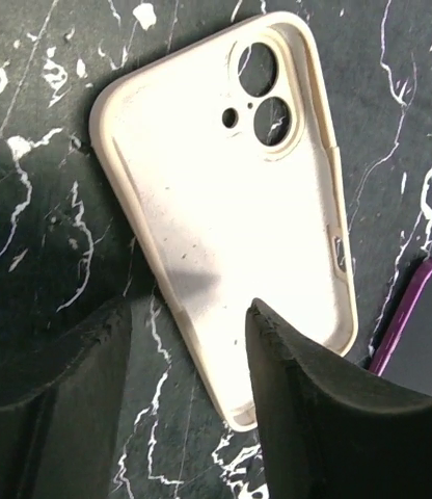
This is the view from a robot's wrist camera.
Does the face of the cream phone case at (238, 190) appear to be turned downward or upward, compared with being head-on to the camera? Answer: Downward.
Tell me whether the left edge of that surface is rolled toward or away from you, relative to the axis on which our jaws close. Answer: Toward me.
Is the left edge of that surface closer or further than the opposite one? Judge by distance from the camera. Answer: Closer.
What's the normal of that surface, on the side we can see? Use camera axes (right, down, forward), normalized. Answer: (0.55, 0.33, -0.77)
